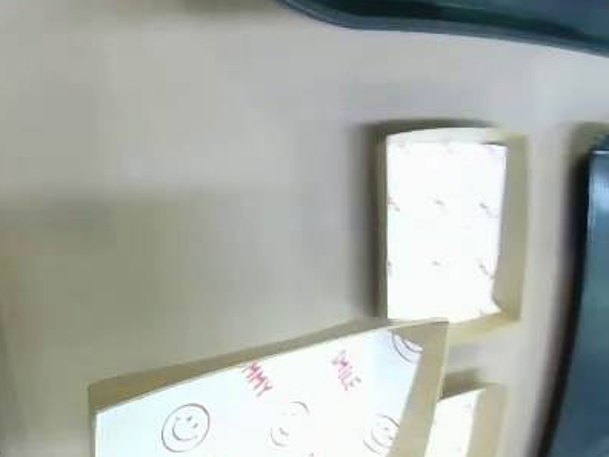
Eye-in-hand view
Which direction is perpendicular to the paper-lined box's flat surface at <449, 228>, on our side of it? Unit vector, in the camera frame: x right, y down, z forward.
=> (0.40, 0.17, -0.90)
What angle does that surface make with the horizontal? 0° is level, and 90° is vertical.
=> 1°
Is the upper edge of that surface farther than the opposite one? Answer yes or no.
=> no
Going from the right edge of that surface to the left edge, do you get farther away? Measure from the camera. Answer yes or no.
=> no
